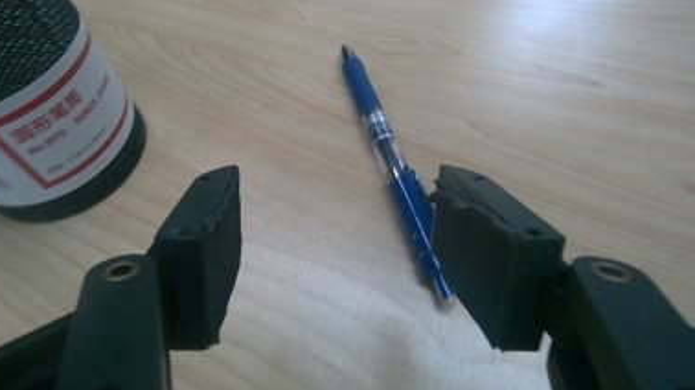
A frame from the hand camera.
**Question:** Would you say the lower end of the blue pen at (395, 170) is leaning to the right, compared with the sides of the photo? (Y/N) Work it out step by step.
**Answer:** Ends: lower (447, 301); upper (345, 45)
Result: Y

